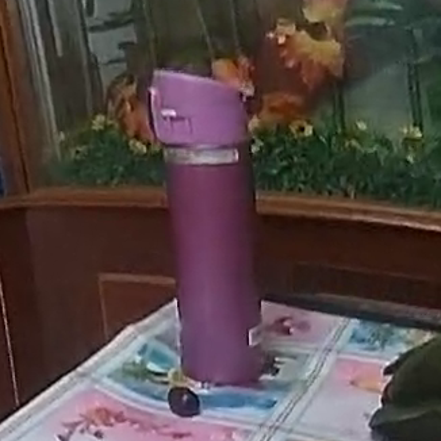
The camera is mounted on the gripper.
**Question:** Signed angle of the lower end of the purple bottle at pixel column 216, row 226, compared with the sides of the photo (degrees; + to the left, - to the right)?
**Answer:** -4

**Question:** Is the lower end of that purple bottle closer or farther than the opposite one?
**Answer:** farther

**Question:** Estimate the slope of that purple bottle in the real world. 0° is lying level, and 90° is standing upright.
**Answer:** 87°

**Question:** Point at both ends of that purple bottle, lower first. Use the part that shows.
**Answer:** column 222, row 387 and column 199, row 67

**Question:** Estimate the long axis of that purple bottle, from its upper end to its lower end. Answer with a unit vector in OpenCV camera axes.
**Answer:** x=0.03, y=0.98, z=0.20

